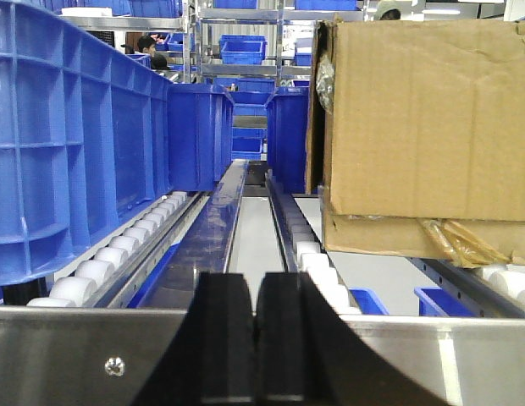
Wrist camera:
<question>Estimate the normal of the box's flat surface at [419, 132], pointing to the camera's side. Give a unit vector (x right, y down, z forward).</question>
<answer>[-0.10, 0.13, -0.99]</answer>
